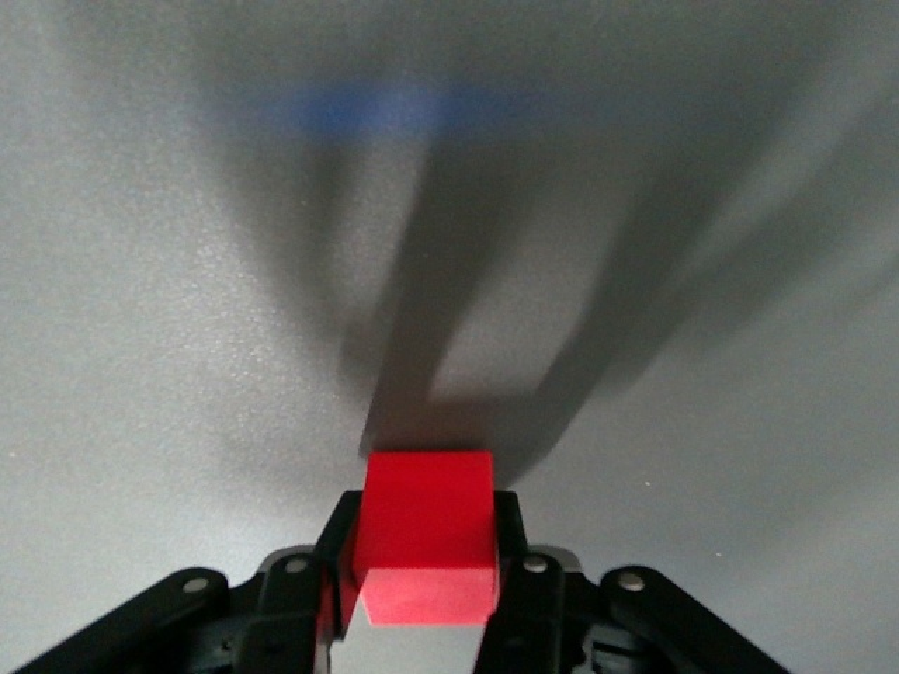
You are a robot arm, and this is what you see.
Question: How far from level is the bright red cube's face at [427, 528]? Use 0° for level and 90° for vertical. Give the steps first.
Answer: Normal (right, down, forward): [0.00, -0.78, -0.62]
Up: [0.03, 0.65, -0.76]
Result: 88 deg.

